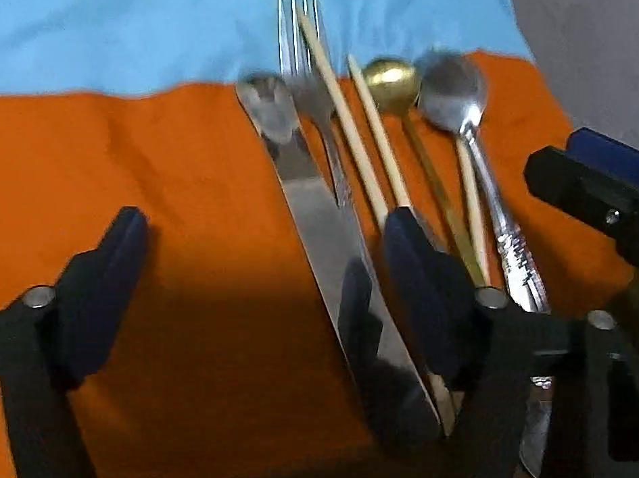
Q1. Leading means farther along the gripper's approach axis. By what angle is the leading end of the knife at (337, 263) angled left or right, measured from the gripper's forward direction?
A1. left by 21°

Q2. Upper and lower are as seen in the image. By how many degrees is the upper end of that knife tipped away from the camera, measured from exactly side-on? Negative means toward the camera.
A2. 16

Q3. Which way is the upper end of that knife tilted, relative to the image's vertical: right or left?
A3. left

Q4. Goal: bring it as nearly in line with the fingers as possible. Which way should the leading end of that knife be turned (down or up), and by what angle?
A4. turn it down by 36°

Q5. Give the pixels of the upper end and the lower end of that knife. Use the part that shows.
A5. (257, 73) and (414, 449)

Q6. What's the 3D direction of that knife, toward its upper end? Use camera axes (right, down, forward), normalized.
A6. [-0.36, -0.89, 0.29]

